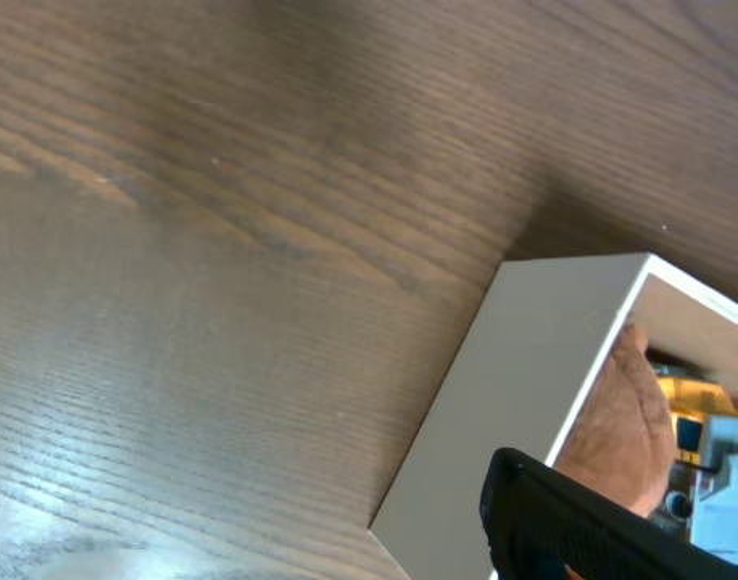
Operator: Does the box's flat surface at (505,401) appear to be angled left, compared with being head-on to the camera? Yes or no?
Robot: yes
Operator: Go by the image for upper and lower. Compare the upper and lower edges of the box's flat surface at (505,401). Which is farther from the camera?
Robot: upper
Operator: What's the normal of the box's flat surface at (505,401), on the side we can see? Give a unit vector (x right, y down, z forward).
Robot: [-0.81, -0.48, -0.34]
